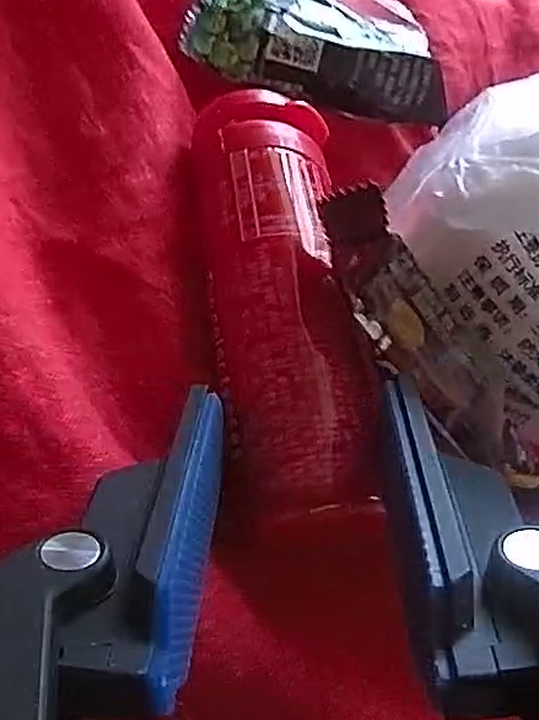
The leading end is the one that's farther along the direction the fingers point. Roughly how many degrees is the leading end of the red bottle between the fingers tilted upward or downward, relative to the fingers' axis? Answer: 41° up
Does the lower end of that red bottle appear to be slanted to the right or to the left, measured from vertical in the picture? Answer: Right
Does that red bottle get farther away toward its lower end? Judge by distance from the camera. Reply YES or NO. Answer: NO
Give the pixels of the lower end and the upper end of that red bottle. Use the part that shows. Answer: (314, 529) and (248, 88)
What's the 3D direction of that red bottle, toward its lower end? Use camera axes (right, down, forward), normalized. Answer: x=0.13, y=0.91, z=-0.40
